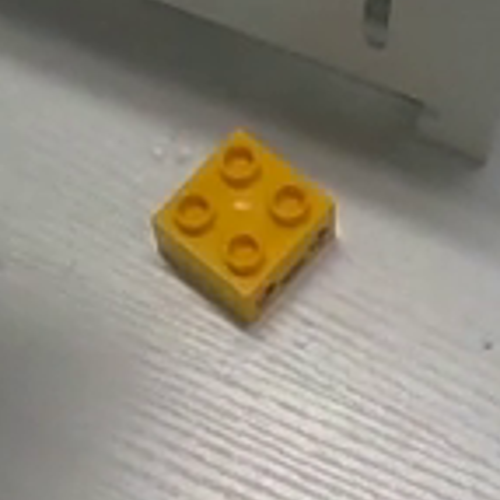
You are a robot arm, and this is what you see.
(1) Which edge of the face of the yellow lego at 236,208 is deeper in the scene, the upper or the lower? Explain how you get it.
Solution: Normal (right, down, forward): x=-0.08, y=-0.34, z=-0.94
Result: upper
